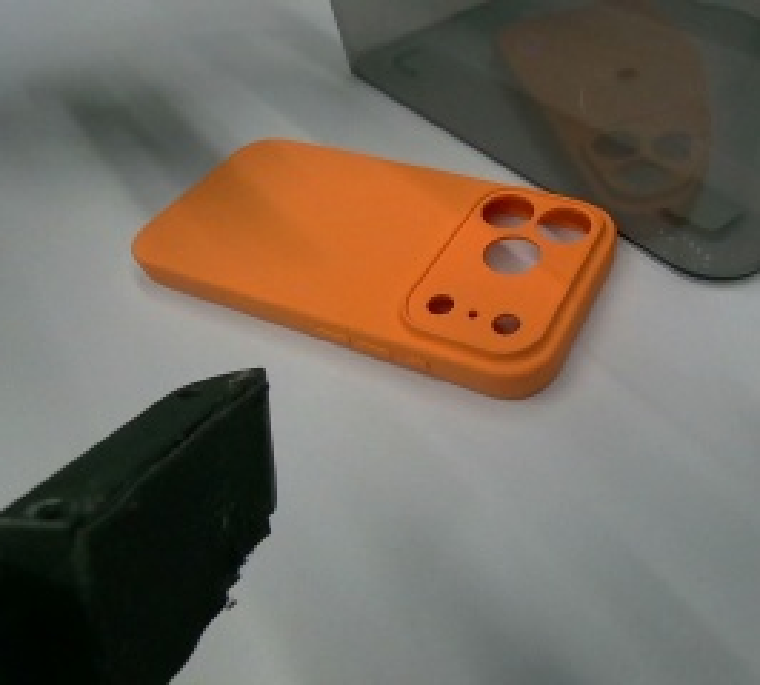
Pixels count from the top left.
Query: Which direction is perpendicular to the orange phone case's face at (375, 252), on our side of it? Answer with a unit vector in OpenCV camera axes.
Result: [-0.25, -0.64, -0.72]
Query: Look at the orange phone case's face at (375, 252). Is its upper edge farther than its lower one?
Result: Yep
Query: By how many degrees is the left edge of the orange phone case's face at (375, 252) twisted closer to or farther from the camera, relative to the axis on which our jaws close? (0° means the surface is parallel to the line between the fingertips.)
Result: 6 degrees farther from the camera
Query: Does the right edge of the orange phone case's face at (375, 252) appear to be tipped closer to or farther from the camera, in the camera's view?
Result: Closer to the camera
